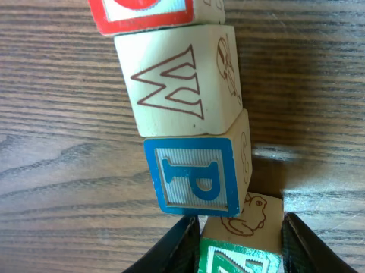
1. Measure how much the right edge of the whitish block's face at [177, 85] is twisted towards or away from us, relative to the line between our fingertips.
towards by 9 deg
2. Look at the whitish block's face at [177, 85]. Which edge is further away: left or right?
left
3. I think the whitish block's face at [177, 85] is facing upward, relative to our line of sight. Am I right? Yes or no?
no
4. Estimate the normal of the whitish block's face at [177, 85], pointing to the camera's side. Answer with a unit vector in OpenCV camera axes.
(-0.37, 0.38, -0.85)
